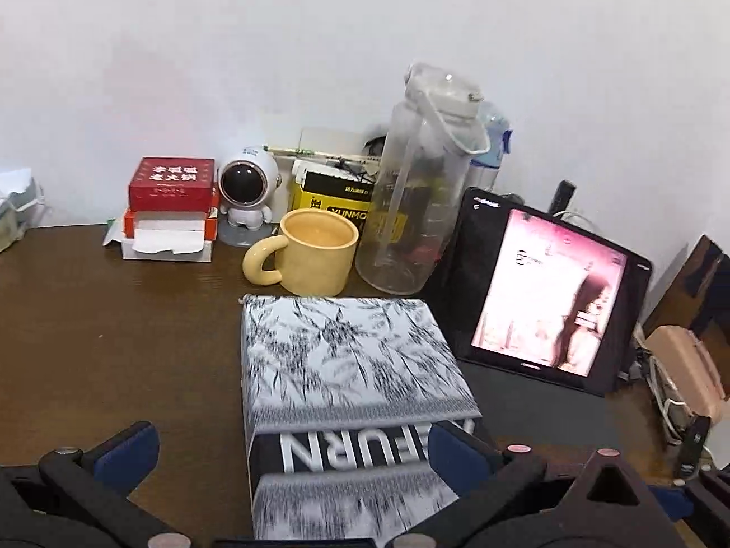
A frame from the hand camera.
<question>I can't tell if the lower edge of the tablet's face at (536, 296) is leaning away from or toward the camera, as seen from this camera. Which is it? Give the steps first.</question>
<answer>Normal (right, down, forward): x=0.02, y=0.18, z=-0.98
Result: Away</answer>
